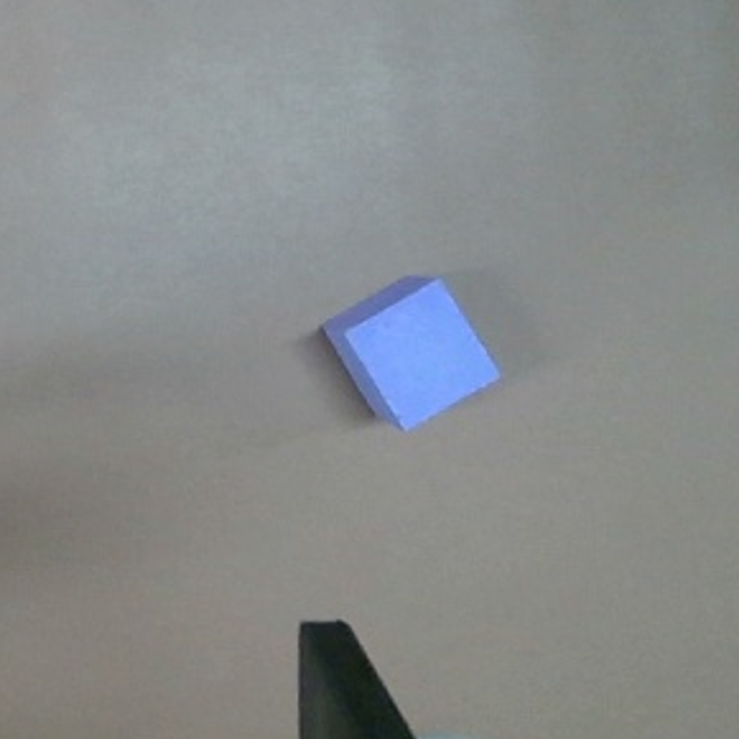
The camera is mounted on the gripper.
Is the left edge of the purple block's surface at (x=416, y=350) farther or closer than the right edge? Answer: closer
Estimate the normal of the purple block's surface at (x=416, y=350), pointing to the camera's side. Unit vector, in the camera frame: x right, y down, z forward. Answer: [0.23, 0.07, -0.97]
